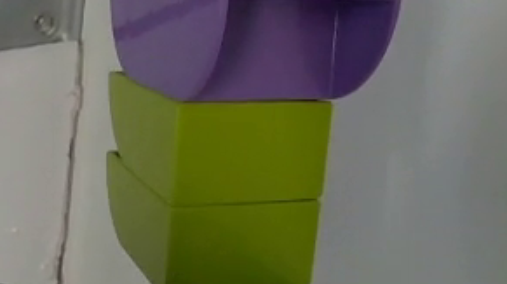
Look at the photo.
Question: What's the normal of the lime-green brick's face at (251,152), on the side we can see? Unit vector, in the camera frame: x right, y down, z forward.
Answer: x=0.35, y=0.35, z=-0.87

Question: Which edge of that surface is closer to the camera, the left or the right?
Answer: left

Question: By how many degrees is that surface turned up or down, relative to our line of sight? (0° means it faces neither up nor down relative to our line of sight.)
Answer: 22° down

